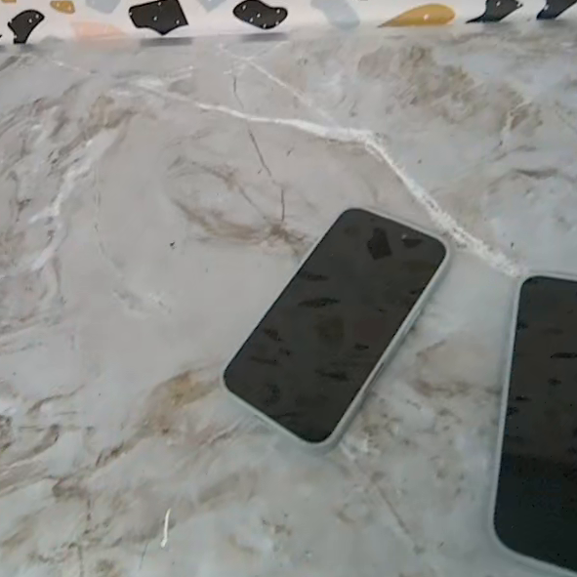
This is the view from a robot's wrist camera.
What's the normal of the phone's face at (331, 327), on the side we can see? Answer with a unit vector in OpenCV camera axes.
(-0.11, -0.57, -0.81)
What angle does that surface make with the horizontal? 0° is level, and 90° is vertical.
1 deg
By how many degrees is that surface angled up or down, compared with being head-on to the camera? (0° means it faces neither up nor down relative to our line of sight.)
Up by 32 deg
